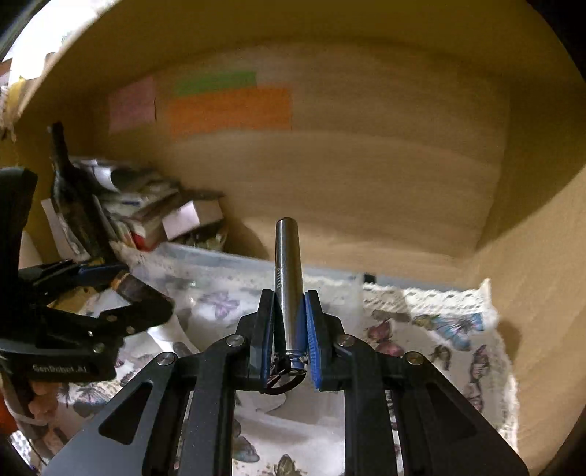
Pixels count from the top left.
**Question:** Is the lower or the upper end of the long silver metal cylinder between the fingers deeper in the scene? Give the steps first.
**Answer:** Ends: lower (296, 371); upper (286, 217)
Axis, upper to lower (right, down, forward): (0.06, 0.68, -0.73)
Result: the upper end

